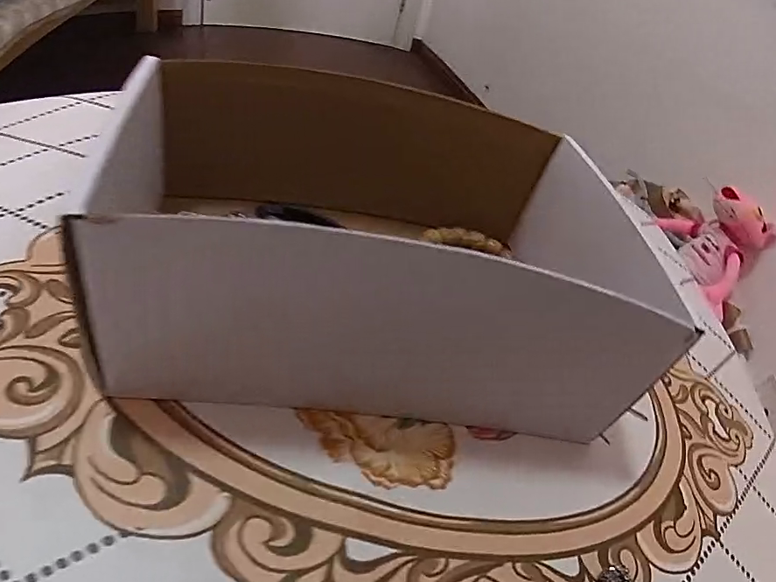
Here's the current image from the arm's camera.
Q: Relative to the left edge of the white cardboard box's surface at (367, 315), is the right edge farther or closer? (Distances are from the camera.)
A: farther
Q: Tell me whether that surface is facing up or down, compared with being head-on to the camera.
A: down
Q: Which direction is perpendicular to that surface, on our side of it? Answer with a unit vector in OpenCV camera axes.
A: x=0.13, y=0.70, z=-0.70
